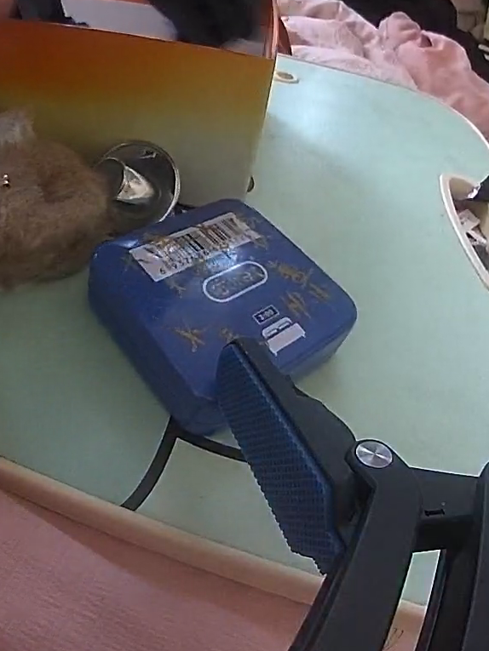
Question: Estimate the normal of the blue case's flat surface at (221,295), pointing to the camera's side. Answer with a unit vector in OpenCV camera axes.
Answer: [0.26, -0.58, -0.77]

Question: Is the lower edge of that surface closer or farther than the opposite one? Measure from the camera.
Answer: Closer

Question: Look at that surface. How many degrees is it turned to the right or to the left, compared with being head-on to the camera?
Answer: Right by 17°

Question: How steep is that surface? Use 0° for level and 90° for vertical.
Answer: 4°

